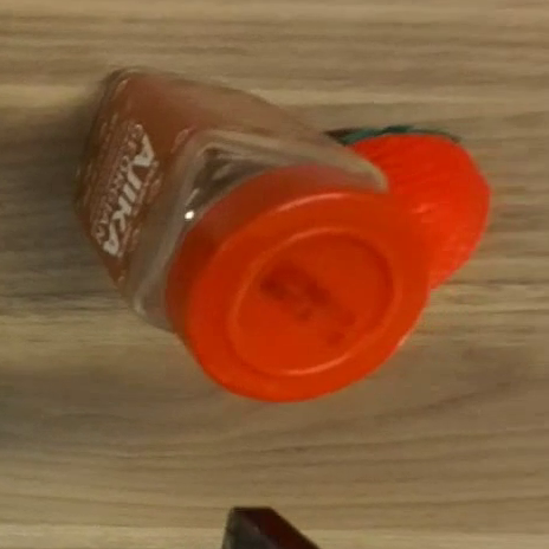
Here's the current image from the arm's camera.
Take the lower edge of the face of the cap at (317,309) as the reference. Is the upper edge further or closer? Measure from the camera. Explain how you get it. Normal (right, down, forward): x=0.34, y=0.37, z=-0.87
Result: closer
